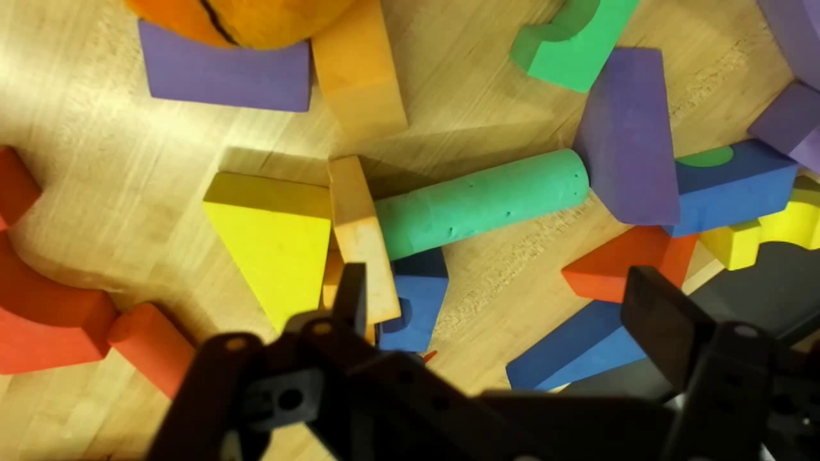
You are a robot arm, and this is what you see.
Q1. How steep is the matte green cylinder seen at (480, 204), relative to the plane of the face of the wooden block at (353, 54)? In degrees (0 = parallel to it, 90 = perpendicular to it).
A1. 11°

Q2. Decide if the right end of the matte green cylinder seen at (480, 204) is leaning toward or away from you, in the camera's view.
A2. away

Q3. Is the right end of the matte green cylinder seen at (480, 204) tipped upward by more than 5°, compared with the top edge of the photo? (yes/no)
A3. yes

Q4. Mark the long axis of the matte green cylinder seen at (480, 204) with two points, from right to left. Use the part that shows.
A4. (586, 171) and (382, 234)

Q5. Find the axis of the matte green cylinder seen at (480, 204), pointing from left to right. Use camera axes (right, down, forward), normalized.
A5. [0.95, -0.30, 0.10]

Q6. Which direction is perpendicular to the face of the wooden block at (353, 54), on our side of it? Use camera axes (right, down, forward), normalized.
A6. [-0.03, 0.22, -0.97]

